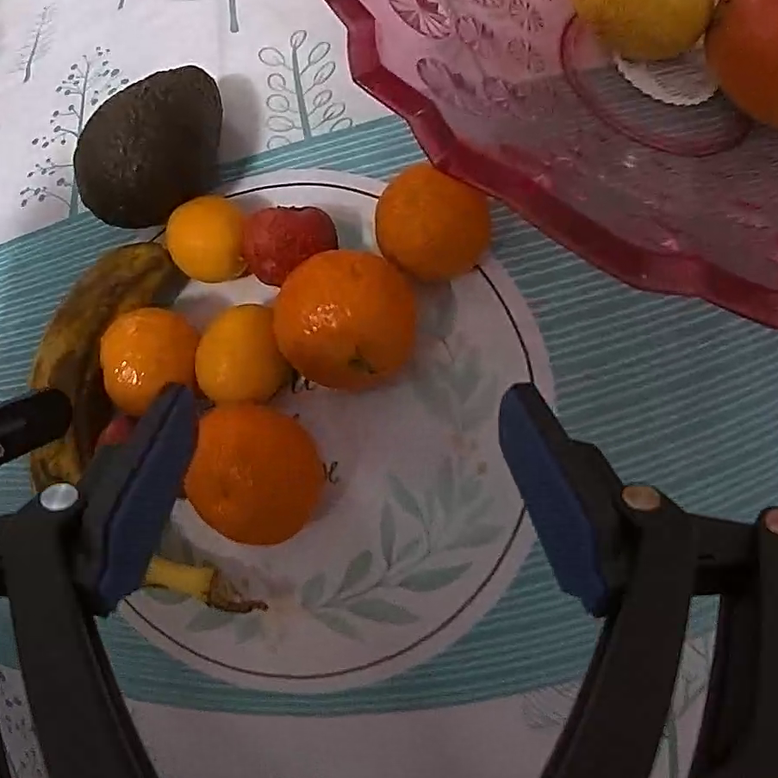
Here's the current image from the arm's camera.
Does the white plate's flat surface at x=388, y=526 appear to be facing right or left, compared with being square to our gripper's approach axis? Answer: left
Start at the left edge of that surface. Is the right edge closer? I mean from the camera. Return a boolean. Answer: true
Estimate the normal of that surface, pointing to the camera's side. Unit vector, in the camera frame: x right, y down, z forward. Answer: [-0.16, -0.14, -0.98]
